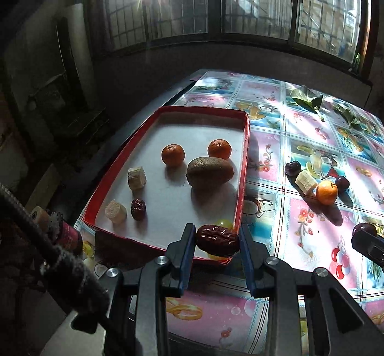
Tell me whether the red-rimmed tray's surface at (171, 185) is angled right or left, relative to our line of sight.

Left.

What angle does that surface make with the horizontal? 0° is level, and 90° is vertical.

0°.

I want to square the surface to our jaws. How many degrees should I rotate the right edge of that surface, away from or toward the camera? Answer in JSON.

{"turn": "away", "degrees": 1}

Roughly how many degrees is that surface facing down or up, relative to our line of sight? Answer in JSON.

{"direction": "up", "degrees": 38}

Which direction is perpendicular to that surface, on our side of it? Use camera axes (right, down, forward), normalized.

[-0.11, -0.64, -0.76]

